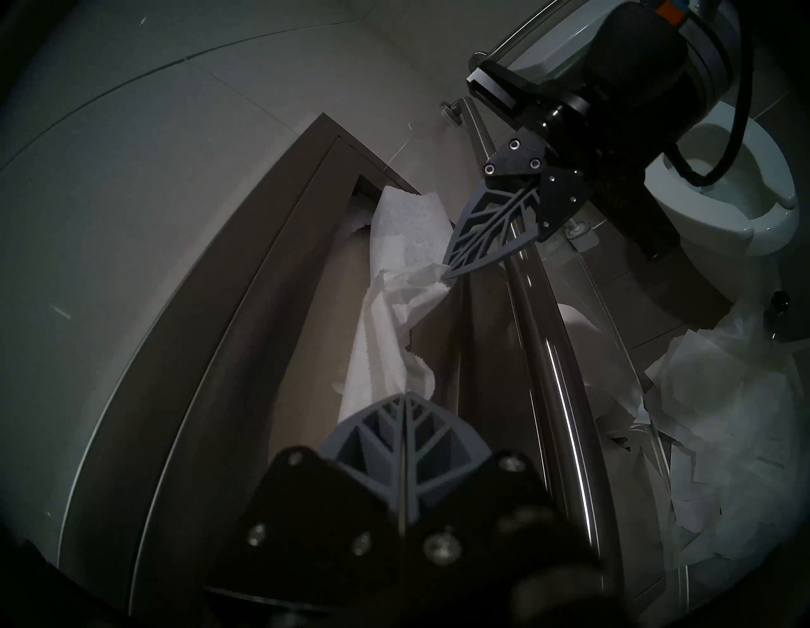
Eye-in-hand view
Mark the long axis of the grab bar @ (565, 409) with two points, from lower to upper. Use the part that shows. (601, 594) and (515, 250)
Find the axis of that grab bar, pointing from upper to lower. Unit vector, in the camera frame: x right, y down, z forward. x=-0.03, y=0.75, z=-0.66
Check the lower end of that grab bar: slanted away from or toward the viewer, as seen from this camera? toward
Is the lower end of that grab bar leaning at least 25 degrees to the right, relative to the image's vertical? no
